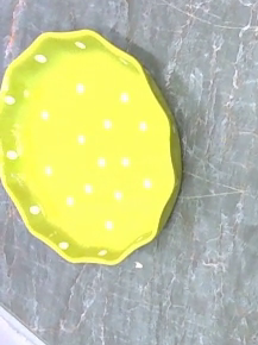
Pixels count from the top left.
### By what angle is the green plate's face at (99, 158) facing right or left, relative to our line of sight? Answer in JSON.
{"direction": "left", "degrees": 47}

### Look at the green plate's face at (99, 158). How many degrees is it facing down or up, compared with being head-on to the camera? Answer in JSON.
{"direction": "down", "degrees": 3}

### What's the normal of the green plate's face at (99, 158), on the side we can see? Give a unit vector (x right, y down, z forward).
(-0.70, 0.05, -0.72)

